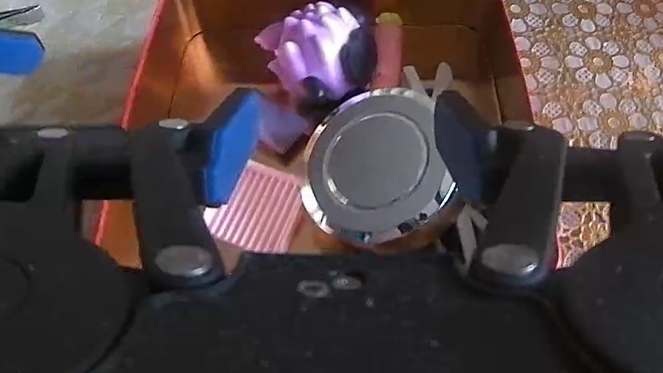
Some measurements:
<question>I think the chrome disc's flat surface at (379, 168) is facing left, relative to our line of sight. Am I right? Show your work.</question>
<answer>Normal (right, down, forward): [-0.44, -0.35, -0.83]
Result: yes</answer>
